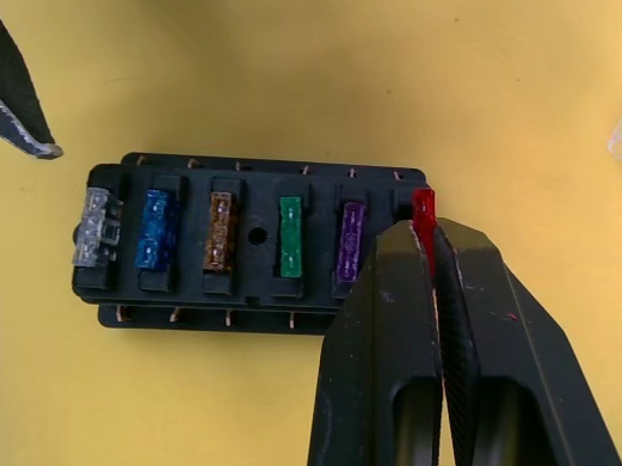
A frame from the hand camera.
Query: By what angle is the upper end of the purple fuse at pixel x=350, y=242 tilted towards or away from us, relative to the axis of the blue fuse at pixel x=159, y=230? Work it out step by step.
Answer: Ends: upper x=354, y=202; lower x=345, y=282
Axis, lower to upper (right, down, forward): x=0.12, y=-0.99, z=0.09
Other ends: upper x=164, y=191; lower x=154, y=270
Other axis, lower to upper: x=0.05, y=-0.99, z=0.15
Result: Towards by 3°.
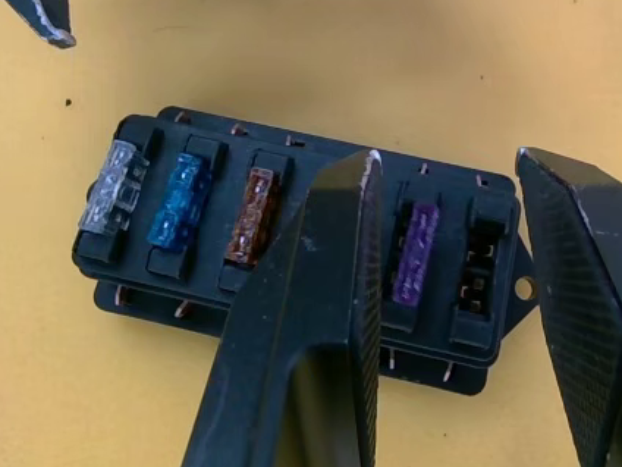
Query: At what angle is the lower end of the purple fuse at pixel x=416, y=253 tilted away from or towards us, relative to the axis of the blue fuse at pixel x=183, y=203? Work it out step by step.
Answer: Ends: lower x=404, y=304; upper x=427, y=203
Axis, upper to lower (right, down, forward): x=-0.28, y=0.95, z=-0.18
Other ends: lower x=166, y=250; upper x=199, y=157
Other axis, upper to lower: x=-0.25, y=0.96, z=-0.16
Result: Towards by 1°.
